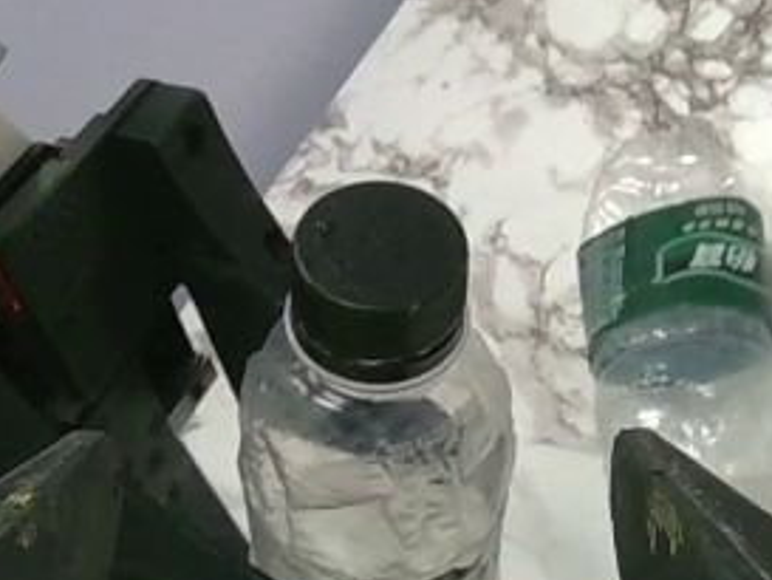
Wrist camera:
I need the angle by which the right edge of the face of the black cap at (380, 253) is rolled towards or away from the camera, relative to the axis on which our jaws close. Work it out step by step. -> Normal (right, down, forward): [0.04, -0.61, -0.79]
Line between the fingertips: [1.00, -0.01, -0.02]
Result: 4 degrees away.
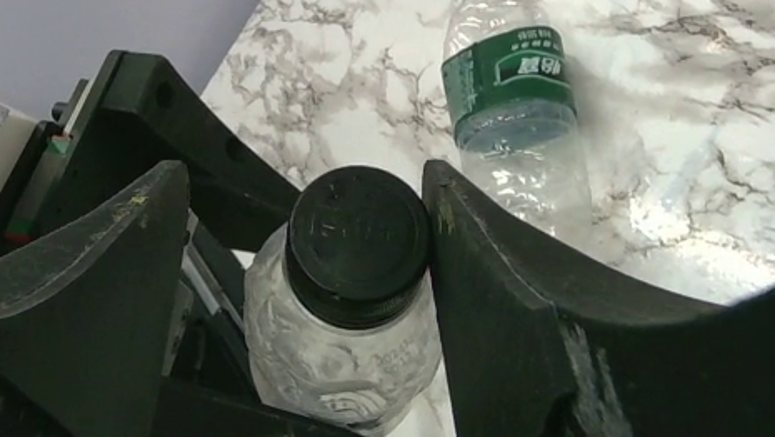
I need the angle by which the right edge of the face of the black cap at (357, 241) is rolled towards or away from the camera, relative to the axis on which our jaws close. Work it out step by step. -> Normal (right, down, forward): [0.12, -0.32, -0.94]
Line between the fingertips: [1.00, -0.02, 0.08]
Result: 3 degrees away.
